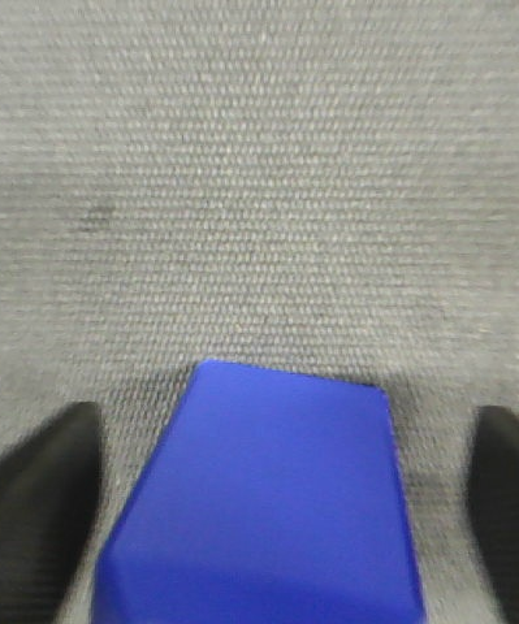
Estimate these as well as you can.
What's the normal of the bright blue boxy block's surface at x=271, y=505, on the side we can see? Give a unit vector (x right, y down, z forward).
x=0.11, y=-0.94, z=-0.32
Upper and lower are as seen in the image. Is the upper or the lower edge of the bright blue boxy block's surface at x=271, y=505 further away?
the upper edge
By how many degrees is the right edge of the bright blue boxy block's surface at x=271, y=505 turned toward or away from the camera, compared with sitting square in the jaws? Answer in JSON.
{"direction": "away", "degrees": 6}
